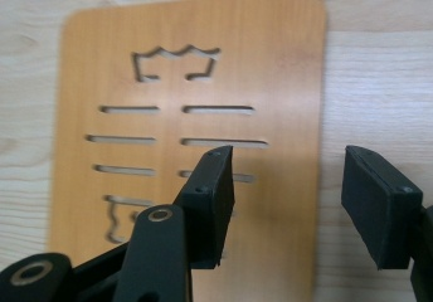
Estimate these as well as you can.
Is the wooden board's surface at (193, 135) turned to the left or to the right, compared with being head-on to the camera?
Left

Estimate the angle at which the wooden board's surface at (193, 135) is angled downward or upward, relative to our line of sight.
5° up

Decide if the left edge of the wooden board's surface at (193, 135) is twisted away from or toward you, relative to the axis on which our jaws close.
Away

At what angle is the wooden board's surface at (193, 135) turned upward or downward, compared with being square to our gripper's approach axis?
19° up

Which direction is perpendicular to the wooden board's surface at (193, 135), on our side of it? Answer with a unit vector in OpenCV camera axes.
[-0.41, -0.03, -0.91]

